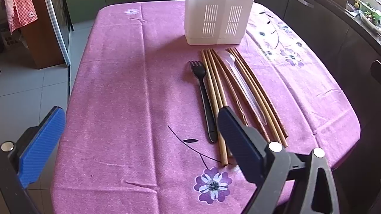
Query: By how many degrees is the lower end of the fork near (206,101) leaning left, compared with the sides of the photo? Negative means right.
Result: -12
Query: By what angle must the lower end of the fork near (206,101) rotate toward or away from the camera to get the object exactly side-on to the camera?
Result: turn it away from the camera by 35°
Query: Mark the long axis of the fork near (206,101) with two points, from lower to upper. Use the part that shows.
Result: (214,143) and (196,59)
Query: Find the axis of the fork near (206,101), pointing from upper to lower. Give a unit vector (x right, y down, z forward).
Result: [0.13, 0.84, -0.53]
